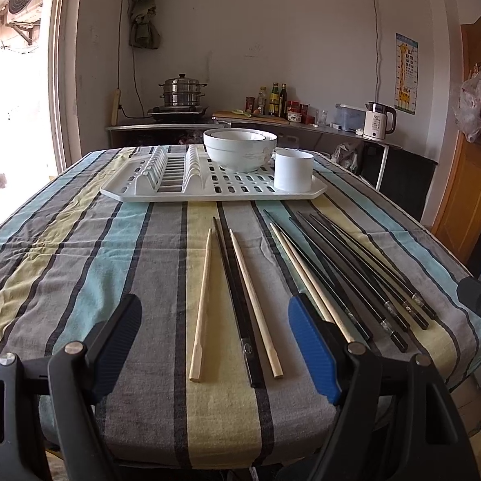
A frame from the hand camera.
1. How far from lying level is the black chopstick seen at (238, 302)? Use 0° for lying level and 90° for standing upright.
1 deg
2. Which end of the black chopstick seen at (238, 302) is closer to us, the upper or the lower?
lower
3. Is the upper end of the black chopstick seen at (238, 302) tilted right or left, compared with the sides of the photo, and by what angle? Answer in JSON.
{"direction": "left", "degrees": 13}
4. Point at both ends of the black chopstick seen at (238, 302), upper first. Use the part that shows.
(218, 215) and (257, 387)
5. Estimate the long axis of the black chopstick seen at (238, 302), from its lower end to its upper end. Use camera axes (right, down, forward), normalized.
[-0.18, -0.54, 0.83]
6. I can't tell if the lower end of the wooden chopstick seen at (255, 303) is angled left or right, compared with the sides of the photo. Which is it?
right
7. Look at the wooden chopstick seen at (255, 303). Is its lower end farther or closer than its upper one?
closer
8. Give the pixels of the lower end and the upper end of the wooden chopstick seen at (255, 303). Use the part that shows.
(279, 377) and (229, 228)
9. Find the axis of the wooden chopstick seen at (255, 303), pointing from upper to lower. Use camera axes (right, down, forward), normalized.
[0.21, 0.54, -0.82]
